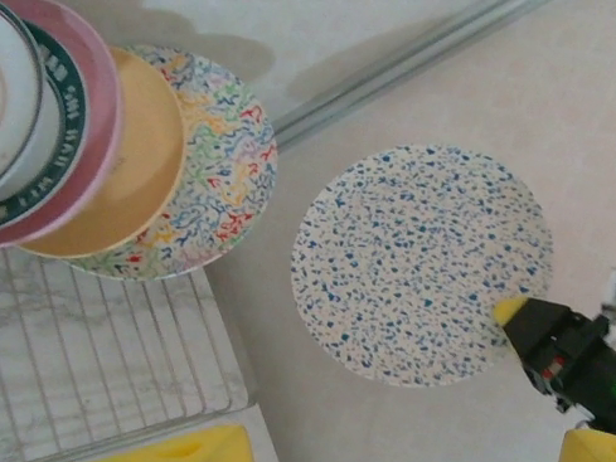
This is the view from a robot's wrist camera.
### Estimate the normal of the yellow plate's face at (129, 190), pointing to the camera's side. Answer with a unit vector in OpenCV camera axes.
(-0.23, -0.31, -0.92)

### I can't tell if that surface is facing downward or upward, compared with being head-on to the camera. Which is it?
Up.

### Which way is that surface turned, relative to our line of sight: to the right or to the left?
Left.

